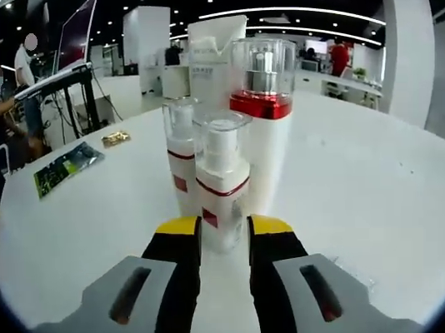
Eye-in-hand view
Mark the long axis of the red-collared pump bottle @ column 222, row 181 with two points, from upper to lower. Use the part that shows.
column 219, row 110 and column 225, row 252
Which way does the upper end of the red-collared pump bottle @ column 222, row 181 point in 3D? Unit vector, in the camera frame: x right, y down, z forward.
(-0.03, -0.89, -0.45)
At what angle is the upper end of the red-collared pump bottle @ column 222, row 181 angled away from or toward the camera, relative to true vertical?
Away by 8°
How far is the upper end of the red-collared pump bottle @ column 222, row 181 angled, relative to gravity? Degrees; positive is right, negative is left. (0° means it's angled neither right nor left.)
-1
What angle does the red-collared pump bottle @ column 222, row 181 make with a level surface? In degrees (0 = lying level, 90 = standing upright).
82°
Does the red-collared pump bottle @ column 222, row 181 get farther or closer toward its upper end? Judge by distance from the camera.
Closer
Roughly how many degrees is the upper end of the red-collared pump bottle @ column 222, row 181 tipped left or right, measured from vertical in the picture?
Left by 2°
